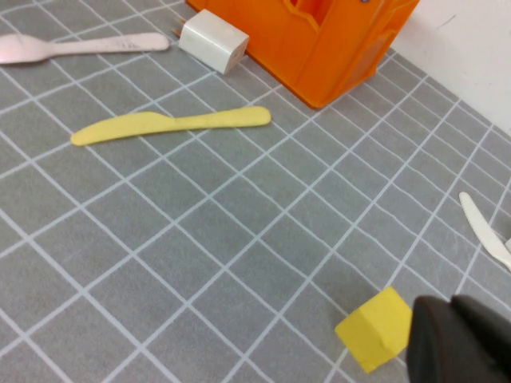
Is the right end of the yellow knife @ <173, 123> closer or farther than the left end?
farther
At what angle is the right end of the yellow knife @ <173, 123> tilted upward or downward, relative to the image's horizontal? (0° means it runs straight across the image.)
5° up
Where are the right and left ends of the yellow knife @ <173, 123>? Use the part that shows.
<270, 113> and <69, 133>
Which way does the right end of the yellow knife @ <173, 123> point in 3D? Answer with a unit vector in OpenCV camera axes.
(0.82, -0.17, 0.54)
